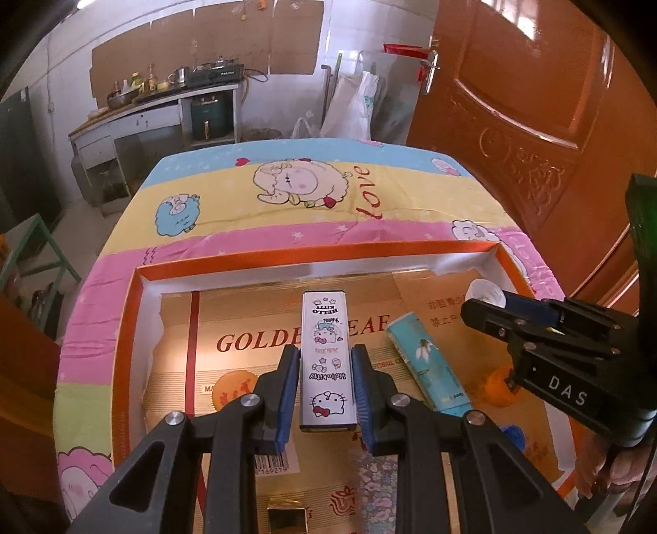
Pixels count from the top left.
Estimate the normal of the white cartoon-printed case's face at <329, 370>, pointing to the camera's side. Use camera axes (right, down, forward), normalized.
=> x=0.04, y=-0.72, z=-0.70
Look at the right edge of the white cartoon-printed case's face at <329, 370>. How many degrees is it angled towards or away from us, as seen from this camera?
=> 3 degrees away
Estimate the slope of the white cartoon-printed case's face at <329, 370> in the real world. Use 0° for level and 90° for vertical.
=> 5 degrees
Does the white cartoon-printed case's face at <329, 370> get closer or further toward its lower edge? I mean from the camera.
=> Closer
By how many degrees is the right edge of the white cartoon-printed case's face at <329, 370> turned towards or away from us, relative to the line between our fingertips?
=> 1 degree away
